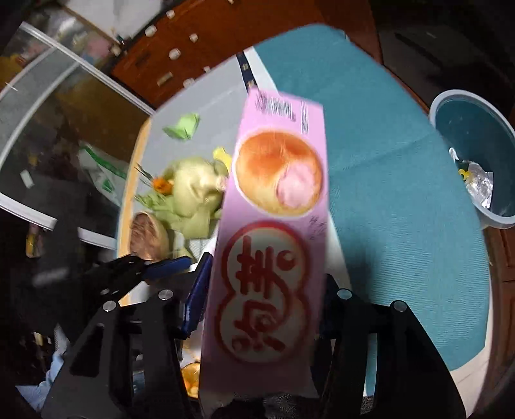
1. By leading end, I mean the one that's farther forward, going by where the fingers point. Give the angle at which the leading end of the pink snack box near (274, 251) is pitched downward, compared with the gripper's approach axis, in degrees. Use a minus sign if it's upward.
-56
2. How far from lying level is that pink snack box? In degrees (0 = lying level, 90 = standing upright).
3°
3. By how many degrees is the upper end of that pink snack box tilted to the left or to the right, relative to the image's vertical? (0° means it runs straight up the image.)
8° right
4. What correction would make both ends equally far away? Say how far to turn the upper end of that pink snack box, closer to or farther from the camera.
turn it 16° closer to the camera
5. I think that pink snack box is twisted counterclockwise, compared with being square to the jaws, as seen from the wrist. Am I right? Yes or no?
no
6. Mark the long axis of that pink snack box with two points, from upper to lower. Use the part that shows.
(290, 90) and (246, 407)
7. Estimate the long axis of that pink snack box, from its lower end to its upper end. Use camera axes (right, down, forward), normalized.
x=0.15, y=-0.94, z=0.32
